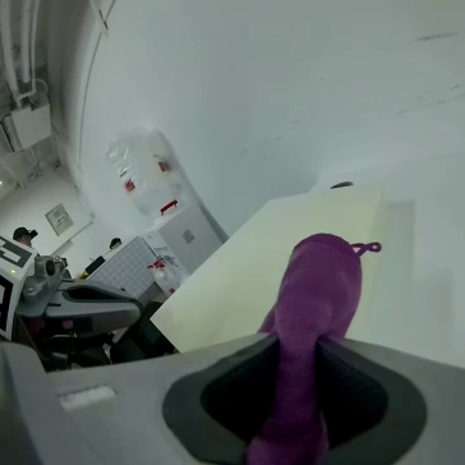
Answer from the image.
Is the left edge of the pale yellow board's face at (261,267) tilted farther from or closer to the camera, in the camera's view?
farther
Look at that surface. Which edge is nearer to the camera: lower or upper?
lower
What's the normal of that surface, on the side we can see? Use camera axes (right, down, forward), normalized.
x=-0.50, y=-0.79, z=-0.35
